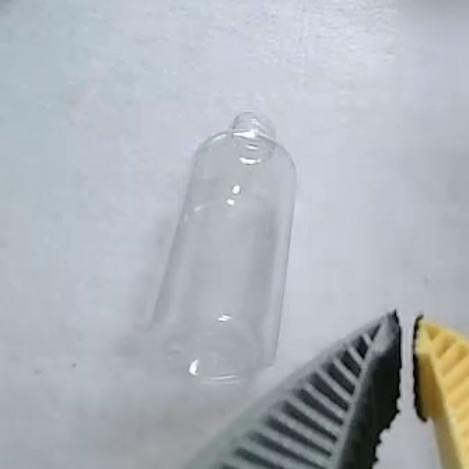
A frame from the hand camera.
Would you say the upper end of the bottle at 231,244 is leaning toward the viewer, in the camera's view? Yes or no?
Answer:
no
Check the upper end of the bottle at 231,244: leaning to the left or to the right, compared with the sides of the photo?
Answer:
to the right
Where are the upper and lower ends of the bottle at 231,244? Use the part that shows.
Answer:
254,113 and 206,381
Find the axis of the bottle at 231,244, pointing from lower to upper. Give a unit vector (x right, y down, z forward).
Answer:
[0.12, -0.77, 0.63]
